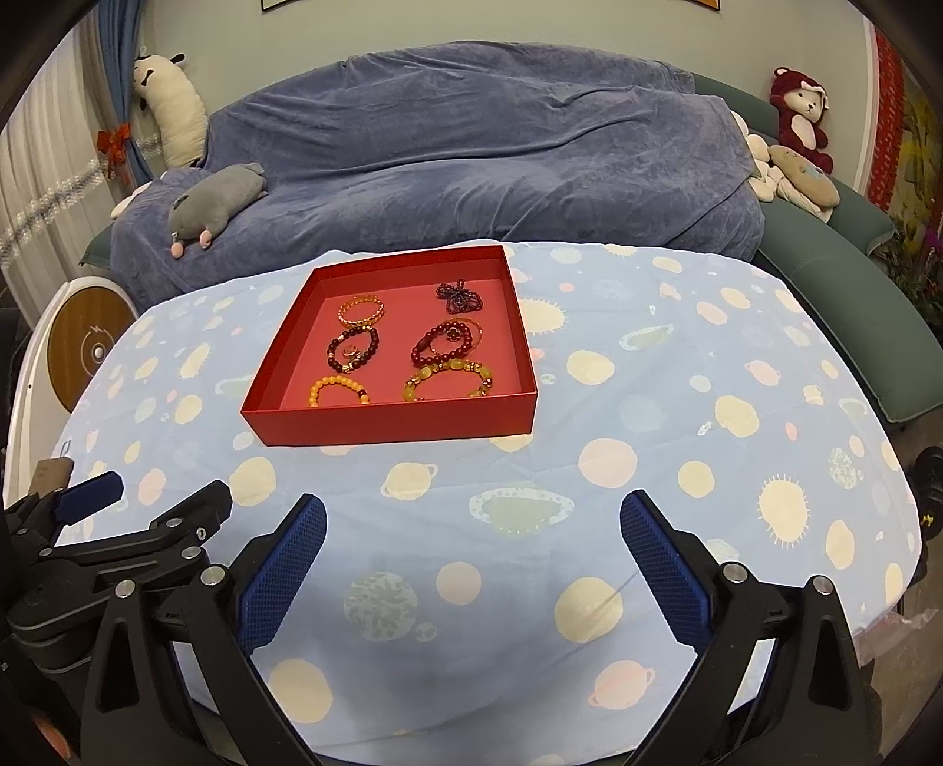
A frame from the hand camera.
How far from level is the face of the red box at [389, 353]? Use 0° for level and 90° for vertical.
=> 0°
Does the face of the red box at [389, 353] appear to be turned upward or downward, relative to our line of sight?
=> up
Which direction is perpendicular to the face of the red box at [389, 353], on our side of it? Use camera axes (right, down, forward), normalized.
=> (-0.07, -0.68, -0.73)
